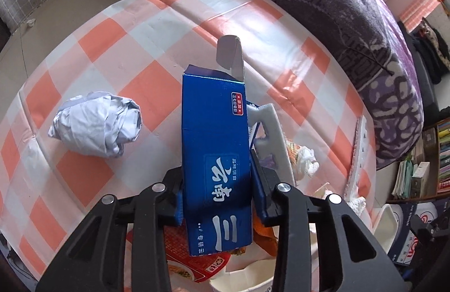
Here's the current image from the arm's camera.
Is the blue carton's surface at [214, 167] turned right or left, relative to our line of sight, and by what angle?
19 deg right
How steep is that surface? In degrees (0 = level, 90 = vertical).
9 deg
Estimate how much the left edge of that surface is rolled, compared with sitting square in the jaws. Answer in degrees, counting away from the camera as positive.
-21
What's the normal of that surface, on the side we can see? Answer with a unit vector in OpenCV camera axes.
x=0.39, y=-0.05, z=-0.92
